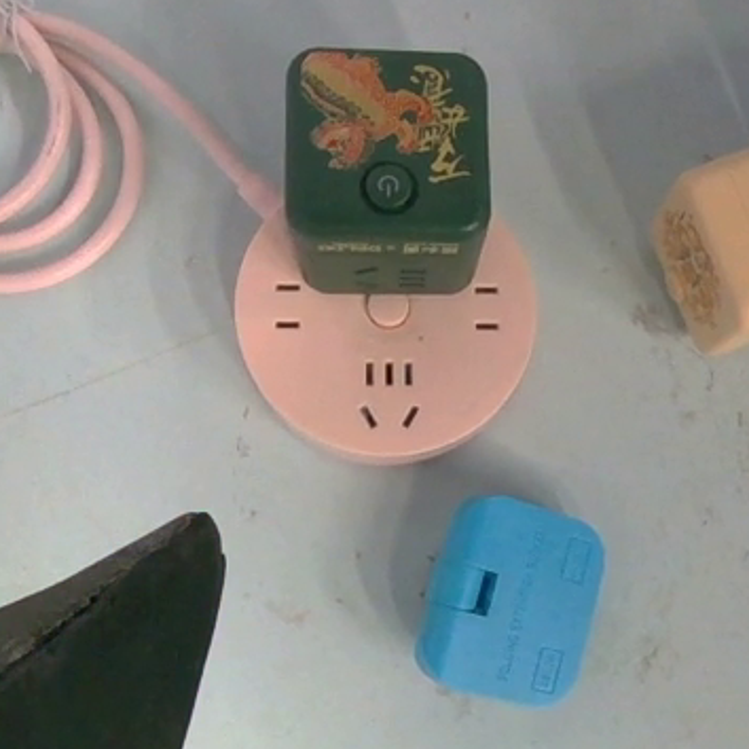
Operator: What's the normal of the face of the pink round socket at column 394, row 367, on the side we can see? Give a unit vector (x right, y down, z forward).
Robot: x=0.02, y=-0.19, z=-0.98
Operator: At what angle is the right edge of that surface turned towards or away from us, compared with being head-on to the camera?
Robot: 2° away from us
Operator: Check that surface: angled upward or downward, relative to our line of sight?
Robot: upward
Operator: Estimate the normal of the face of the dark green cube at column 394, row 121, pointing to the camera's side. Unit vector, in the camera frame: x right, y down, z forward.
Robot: x=-0.01, y=-0.20, z=-0.98
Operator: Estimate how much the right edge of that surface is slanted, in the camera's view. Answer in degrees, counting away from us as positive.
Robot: 1
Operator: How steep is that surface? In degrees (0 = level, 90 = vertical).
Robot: 1°
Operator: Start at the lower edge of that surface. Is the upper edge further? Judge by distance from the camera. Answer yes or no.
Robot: yes
